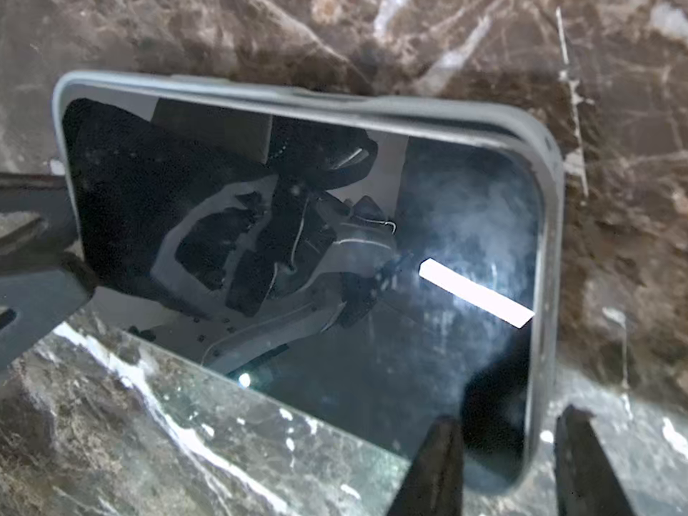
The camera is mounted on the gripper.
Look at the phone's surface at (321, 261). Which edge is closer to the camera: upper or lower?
upper
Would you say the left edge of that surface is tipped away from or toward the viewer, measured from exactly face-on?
away
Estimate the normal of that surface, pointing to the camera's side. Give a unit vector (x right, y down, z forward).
[-0.63, 0.37, -0.68]
